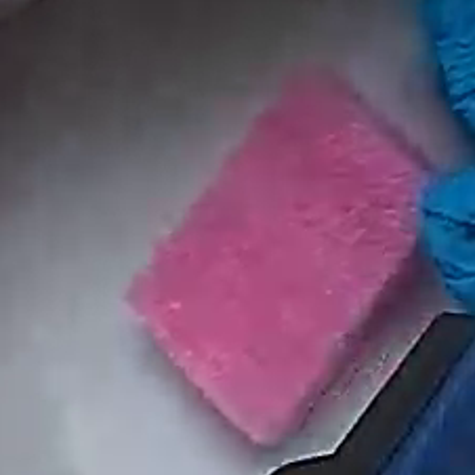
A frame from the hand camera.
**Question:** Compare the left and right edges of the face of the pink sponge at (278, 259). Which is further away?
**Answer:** Left.

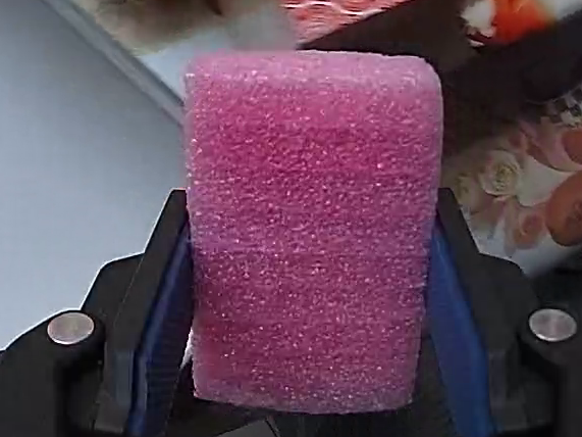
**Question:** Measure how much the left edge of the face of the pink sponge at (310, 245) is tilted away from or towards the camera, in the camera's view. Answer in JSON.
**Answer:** {"direction": "towards", "degrees": 2}

